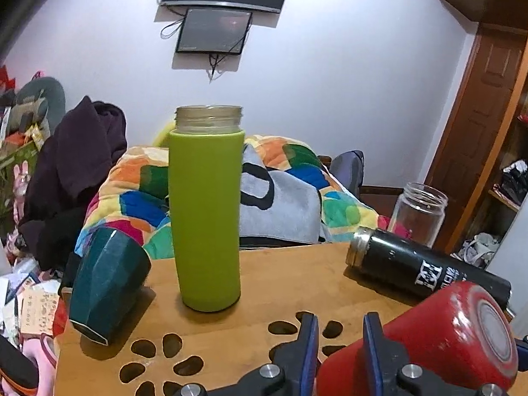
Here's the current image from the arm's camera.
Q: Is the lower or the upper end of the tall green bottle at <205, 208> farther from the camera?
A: The lower end.
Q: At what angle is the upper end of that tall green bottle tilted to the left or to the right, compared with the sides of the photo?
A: To the left by 3°.
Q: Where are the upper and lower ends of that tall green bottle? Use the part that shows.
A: <207, 105> and <217, 312>
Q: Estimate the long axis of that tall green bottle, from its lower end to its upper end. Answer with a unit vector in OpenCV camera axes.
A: (0.04, -0.93, -0.35)
